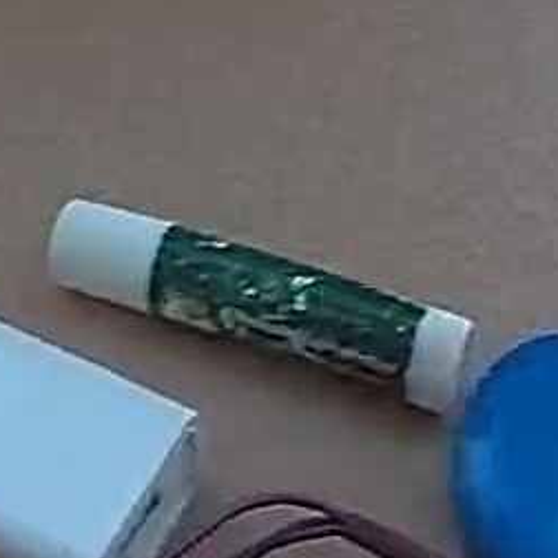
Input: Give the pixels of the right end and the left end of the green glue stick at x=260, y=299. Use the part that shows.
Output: x=467, y=366 and x=49, y=241
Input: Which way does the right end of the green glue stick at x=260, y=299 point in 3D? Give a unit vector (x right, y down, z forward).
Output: [0.95, 0.25, -0.20]
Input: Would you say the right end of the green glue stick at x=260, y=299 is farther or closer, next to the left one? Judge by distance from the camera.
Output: closer
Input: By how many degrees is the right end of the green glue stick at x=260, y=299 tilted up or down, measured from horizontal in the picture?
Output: down by 17 degrees
